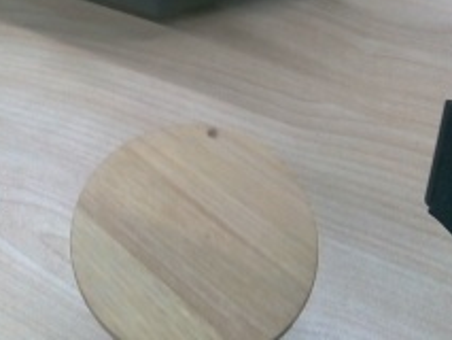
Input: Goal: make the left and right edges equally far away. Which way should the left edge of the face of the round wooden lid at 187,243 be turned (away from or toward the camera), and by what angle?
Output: Turn it away from the camera by 1 deg
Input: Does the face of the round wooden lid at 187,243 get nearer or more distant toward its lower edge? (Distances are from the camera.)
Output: Nearer
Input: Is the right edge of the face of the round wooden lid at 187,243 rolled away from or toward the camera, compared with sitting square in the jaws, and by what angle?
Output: Toward by 2 deg
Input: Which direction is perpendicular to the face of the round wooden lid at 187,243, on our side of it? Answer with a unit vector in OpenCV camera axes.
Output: [0.08, -0.48, -0.88]
